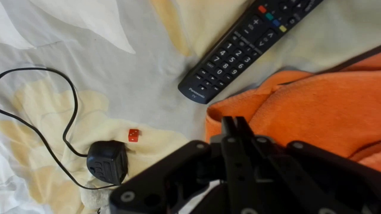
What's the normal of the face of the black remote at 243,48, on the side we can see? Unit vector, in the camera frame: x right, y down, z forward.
[-0.01, 0.70, -0.72]

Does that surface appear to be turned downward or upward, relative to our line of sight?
Down.

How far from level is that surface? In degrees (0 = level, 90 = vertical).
13°.

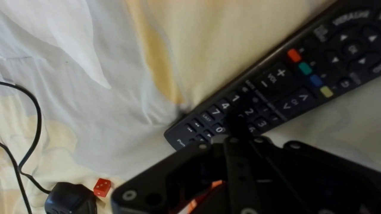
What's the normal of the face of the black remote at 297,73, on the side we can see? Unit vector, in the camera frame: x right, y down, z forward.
[-0.28, 0.55, -0.79]

